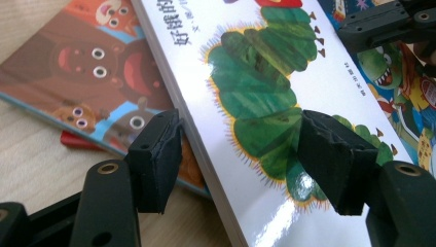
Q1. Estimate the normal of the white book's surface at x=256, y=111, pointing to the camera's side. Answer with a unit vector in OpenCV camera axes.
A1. [0.33, -0.31, -0.89]

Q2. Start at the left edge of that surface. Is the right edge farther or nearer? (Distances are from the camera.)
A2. farther

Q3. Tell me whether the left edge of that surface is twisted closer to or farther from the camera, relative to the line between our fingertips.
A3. closer

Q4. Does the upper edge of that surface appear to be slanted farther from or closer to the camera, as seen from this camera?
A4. farther

